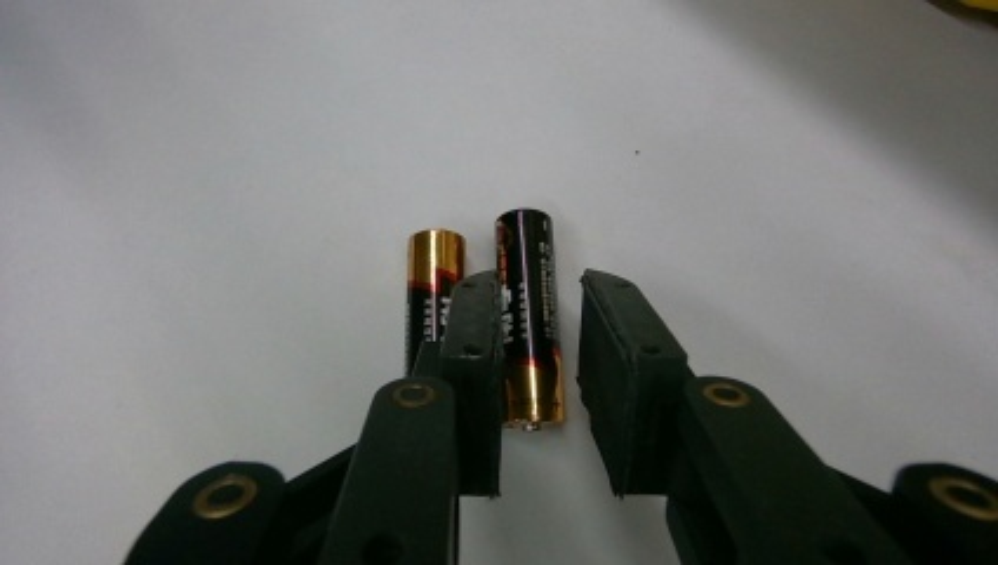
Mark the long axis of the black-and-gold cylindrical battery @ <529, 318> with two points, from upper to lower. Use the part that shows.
<520, 209> and <538, 429>
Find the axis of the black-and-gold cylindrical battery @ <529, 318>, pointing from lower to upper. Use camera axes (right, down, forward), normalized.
[-0.06, -0.94, 0.34]
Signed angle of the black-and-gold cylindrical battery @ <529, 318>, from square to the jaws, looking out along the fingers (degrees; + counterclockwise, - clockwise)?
4
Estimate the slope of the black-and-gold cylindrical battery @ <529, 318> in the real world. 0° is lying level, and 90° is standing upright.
1 degree.
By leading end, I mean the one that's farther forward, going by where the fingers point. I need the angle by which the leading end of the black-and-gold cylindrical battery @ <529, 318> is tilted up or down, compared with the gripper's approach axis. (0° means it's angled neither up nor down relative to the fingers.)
52 degrees up.
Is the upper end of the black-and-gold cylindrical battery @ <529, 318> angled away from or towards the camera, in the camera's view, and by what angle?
16 degrees away.
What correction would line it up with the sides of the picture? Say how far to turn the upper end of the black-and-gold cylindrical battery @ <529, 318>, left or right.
Turn it 5 degrees right.
